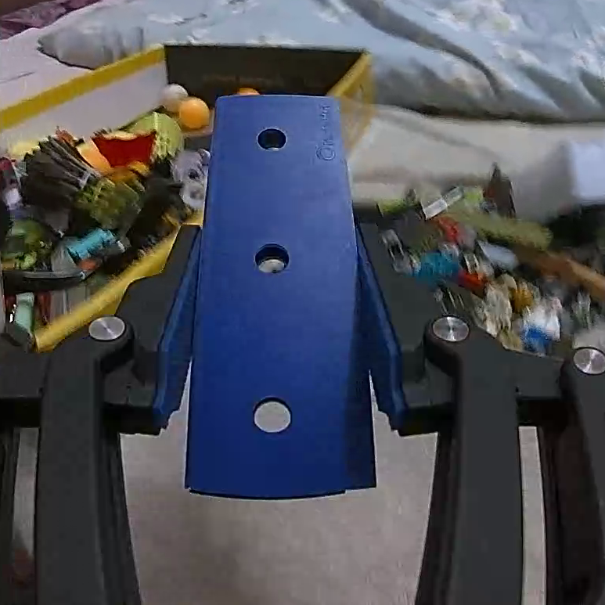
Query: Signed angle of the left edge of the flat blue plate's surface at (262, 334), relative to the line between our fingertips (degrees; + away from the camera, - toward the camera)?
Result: -2
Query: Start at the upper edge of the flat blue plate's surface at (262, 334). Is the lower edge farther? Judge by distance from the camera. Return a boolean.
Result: false
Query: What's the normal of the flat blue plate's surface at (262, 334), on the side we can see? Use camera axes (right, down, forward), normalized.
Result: [0.09, -0.34, -0.94]
